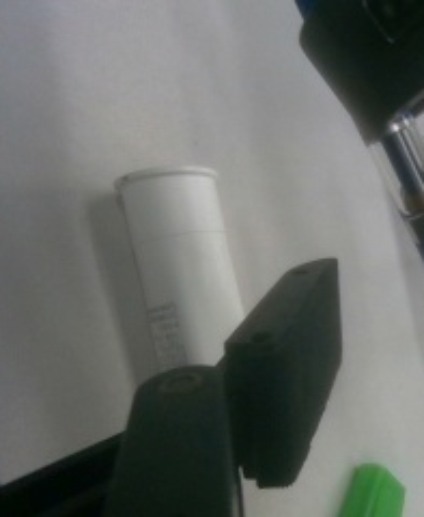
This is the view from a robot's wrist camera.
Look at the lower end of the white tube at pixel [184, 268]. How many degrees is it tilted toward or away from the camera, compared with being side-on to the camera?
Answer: 0°
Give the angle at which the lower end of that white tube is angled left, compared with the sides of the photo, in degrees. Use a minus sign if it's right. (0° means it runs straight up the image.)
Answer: -10
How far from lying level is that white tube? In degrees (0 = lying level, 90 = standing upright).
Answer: 6°
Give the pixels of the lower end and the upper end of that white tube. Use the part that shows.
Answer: [202, 365] and [166, 167]
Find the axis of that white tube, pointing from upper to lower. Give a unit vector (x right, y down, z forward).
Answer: (0.16, 0.99, -0.01)
